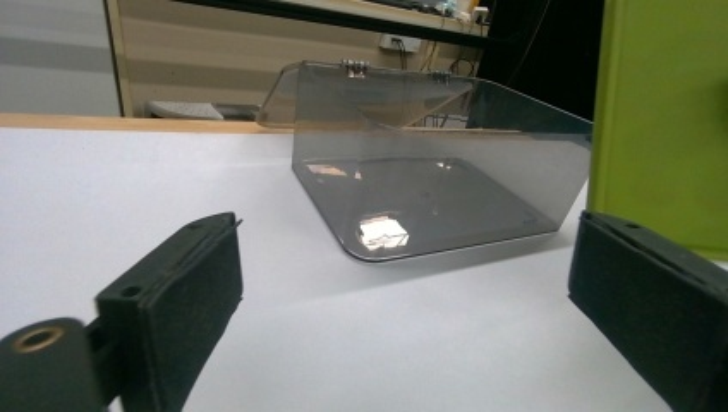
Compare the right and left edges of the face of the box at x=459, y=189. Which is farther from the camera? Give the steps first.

Normal (right, down, forward): x=0.41, y=0.53, z=-0.74
Result: the right edge

